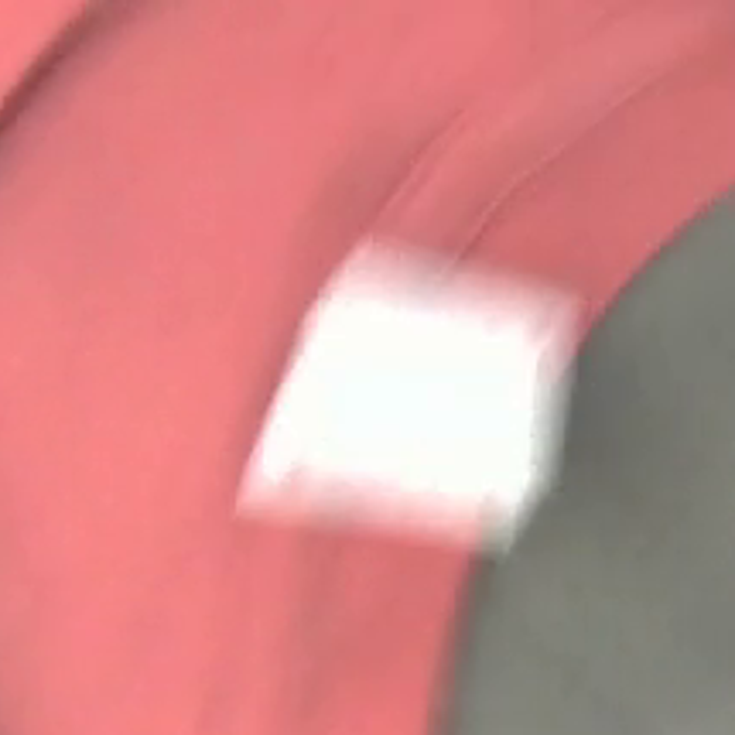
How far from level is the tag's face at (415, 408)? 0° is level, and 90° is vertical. 0°.
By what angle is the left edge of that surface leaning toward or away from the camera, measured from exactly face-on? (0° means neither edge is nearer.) Toward the camera by 4°.
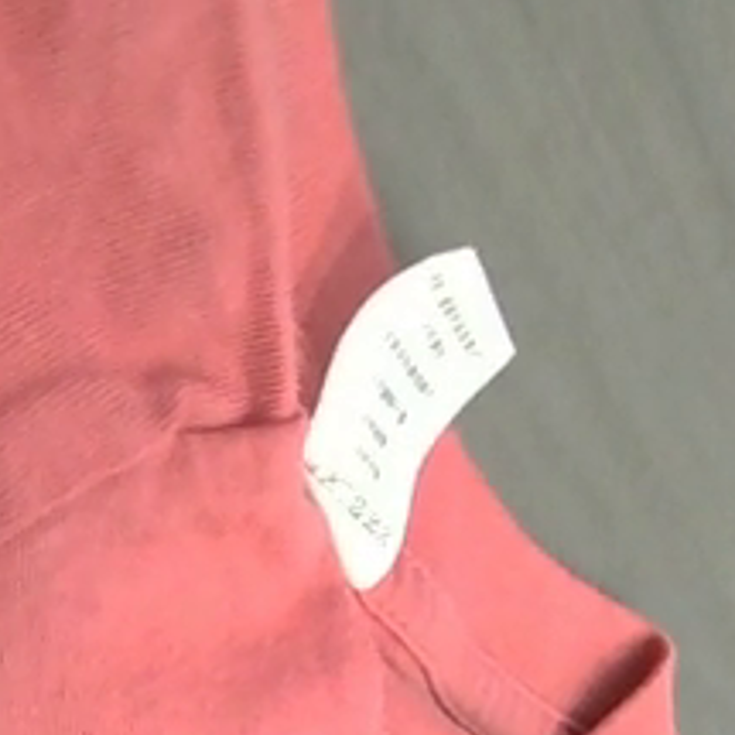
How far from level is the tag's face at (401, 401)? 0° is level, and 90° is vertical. 4°.
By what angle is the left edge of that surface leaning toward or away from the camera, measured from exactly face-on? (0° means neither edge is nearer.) Toward the camera by 53°.
